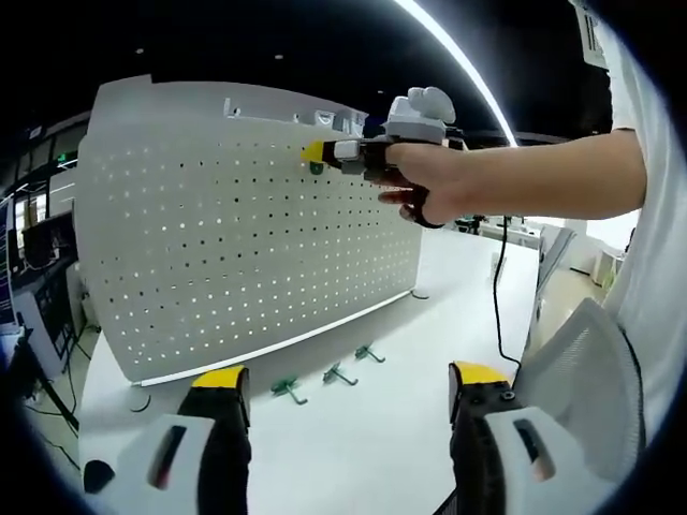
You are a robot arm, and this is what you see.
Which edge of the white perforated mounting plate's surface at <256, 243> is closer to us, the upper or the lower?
upper
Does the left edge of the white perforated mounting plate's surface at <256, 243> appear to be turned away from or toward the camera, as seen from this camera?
toward
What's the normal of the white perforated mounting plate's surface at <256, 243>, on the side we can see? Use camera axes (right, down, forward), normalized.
x=0.65, y=0.23, z=-0.73
